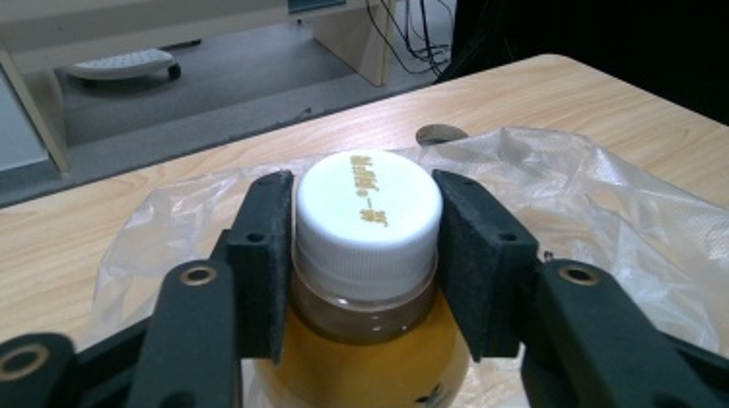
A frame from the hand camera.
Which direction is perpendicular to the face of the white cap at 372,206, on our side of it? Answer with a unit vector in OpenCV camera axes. x=0.11, y=-0.75, z=-0.65
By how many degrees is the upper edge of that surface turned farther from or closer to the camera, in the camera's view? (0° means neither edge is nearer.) Farther by 49 degrees
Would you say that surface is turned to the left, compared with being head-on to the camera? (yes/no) No
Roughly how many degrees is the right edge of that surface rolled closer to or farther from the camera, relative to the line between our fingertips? Farther by 2 degrees
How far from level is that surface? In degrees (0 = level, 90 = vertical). 3 degrees
